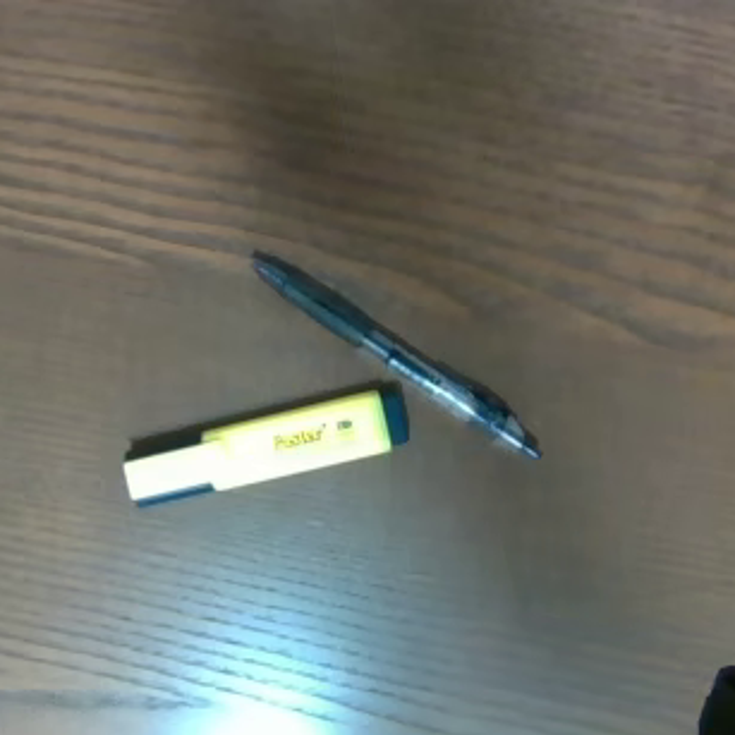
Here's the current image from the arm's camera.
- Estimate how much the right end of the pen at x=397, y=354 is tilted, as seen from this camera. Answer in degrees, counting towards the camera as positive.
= -1
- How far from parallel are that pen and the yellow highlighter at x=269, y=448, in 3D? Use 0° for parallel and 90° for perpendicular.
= 47°
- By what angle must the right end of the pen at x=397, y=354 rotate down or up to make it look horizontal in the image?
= Turn it 34° up
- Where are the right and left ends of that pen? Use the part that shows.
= x=542, y=452 and x=252, y=256
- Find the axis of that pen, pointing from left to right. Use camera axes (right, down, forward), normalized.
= (0.83, 0.56, -0.01)
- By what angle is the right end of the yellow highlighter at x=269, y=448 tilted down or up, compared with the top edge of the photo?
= 13° up
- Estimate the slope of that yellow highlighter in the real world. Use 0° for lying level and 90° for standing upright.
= 0°
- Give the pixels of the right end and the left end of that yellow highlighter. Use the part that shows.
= x=407, y=417 and x=126, y=480
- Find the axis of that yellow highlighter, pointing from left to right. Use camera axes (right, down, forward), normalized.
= (0.97, -0.22, 0.06)
